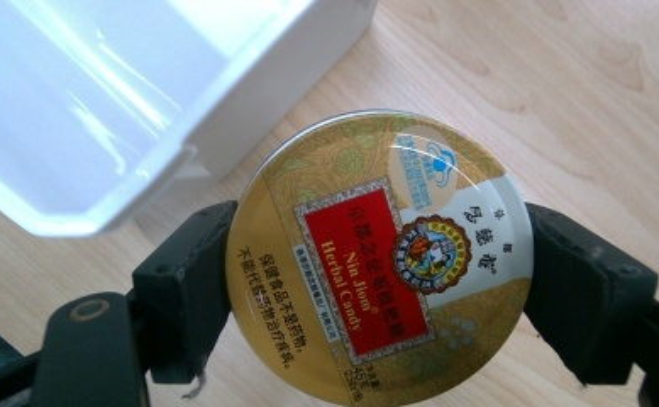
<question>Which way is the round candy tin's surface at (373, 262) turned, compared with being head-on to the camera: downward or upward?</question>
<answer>Down</answer>
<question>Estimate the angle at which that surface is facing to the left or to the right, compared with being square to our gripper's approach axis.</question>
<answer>1° right</answer>
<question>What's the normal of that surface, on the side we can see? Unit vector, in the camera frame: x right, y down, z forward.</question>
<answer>(-0.01, 0.16, -0.99)</answer>
